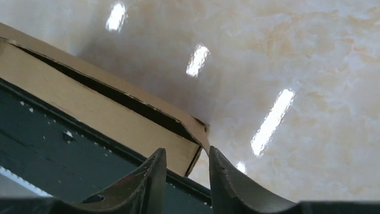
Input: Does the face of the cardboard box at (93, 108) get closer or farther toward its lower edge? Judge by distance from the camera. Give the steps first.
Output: Normal (right, down, forward): [-0.13, 0.13, -0.98]
Result: Farther.
